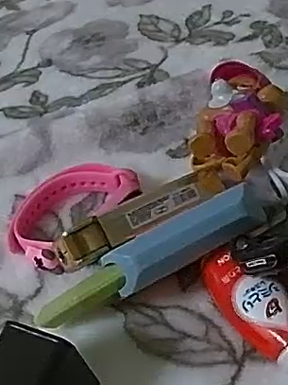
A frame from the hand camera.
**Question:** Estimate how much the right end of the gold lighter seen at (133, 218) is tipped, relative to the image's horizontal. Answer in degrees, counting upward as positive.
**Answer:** 27

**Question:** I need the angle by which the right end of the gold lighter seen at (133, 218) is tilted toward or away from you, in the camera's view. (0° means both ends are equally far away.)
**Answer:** away from me by 24 degrees

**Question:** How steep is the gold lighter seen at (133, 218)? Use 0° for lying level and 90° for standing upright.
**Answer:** 10 degrees

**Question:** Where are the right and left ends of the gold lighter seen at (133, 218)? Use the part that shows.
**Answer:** (209, 180) and (58, 257)

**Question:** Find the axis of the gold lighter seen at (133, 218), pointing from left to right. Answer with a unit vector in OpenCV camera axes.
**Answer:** (0.81, -0.40, 0.43)

